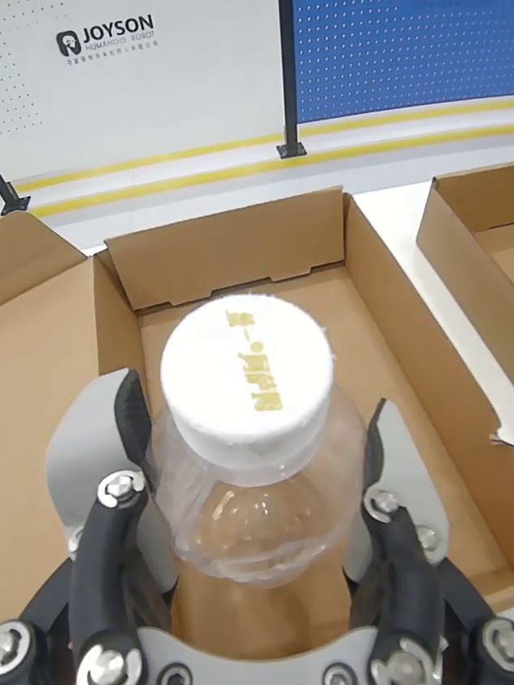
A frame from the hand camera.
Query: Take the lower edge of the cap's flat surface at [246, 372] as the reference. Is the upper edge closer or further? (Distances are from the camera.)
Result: further
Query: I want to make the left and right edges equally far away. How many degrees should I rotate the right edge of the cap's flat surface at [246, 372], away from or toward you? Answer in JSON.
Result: {"turn": "away", "degrees": 2}
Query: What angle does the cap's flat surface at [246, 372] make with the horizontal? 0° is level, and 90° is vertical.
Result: 5 degrees
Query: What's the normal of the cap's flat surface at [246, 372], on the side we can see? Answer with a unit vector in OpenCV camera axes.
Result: x=-0.01, y=-0.63, z=-0.78
